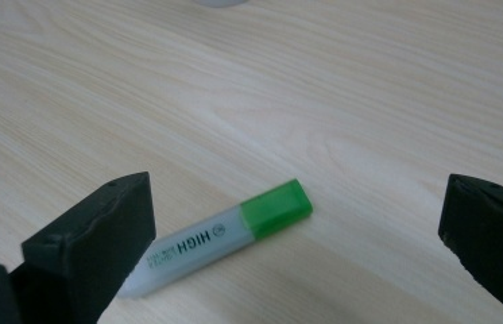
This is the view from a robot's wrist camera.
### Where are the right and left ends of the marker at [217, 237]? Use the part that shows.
[305, 195] and [114, 286]

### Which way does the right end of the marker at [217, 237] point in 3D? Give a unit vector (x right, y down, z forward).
(0.91, -0.39, 0.16)

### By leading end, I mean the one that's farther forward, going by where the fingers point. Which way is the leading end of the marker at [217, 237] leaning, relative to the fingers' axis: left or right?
right

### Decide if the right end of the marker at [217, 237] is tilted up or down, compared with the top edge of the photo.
up

